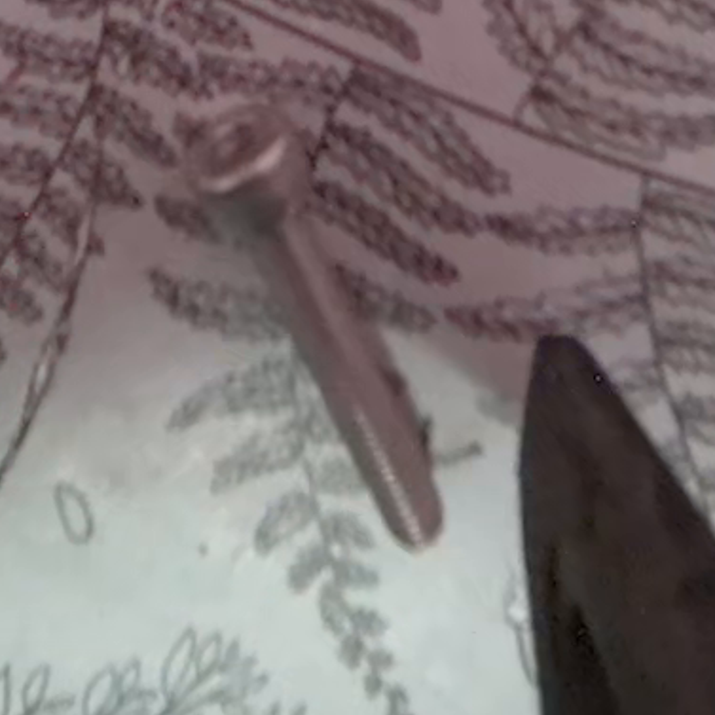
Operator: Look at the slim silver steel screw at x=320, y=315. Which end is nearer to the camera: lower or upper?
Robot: Upper.
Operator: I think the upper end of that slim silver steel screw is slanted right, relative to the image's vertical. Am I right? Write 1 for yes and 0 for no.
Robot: 0
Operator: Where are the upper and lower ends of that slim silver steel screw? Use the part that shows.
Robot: x=218, y=116 and x=435, y=540
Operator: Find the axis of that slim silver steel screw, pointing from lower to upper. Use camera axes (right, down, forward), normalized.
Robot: [-0.41, -0.69, -0.59]
